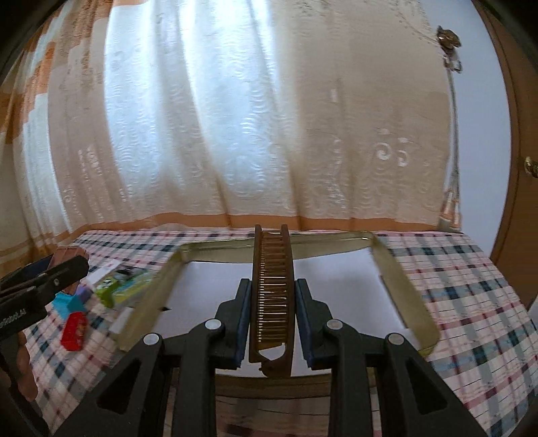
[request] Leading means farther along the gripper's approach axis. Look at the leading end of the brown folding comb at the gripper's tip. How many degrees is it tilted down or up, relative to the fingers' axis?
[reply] 39 degrees up
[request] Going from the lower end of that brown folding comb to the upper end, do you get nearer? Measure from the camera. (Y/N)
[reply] N
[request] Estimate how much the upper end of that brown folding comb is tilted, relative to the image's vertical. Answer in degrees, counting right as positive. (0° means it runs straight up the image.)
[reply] 3
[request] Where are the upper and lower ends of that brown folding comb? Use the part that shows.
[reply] x=275, y=224 and x=267, y=377
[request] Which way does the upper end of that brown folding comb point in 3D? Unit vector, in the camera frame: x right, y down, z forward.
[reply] (0.05, -0.77, 0.64)
